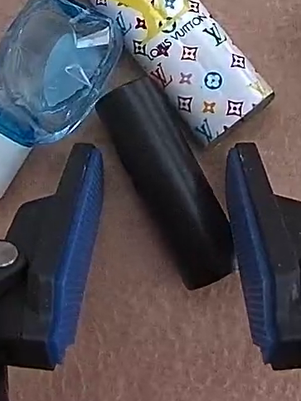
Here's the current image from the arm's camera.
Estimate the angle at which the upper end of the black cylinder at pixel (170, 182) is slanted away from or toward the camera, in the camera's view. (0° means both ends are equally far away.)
toward by 3 deg
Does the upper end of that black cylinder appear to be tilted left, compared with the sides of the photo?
yes
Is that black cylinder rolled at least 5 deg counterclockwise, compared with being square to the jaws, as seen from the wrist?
yes
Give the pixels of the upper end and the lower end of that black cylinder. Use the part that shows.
(124, 84) and (218, 280)
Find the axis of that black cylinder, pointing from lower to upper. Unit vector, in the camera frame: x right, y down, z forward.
[-0.42, -0.90, -0.06]
